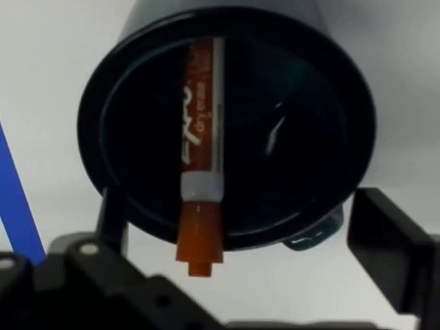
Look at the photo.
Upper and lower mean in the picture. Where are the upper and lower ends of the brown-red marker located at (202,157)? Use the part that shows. (205,38) and (199,277)
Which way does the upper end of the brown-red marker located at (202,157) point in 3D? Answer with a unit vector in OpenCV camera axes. [0.02, -1.00, 0.06]
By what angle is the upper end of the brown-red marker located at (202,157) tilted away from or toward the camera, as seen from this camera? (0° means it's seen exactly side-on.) away from the camera by 5°
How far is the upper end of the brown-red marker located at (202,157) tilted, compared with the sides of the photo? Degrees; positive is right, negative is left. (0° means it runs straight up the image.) 1
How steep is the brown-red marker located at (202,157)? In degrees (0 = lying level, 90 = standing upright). 40°
